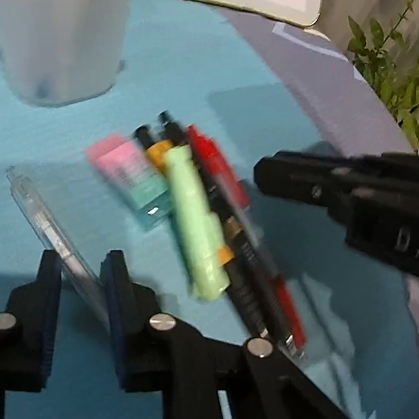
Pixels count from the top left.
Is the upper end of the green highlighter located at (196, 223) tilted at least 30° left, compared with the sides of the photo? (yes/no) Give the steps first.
Ends: upper (173, 147); lower (215, 299)
Result: No.
